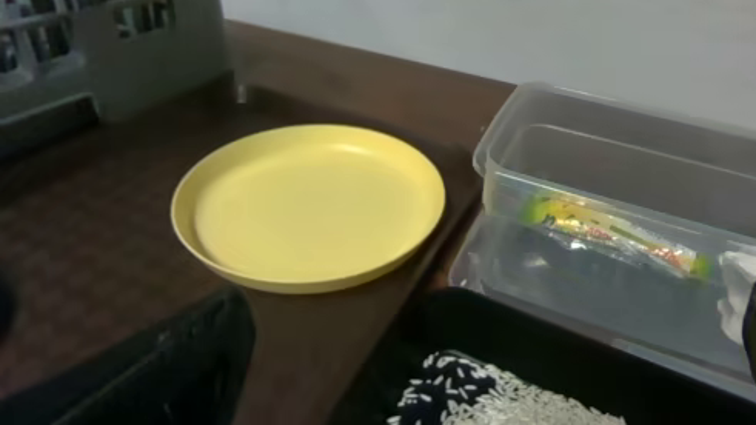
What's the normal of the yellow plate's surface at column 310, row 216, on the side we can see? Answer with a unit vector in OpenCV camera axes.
(0.00, -0.77, -0.64)
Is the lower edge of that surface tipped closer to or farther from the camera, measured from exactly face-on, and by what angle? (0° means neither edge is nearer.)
51 degrees closer.
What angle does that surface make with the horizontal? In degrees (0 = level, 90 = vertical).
1 degree.
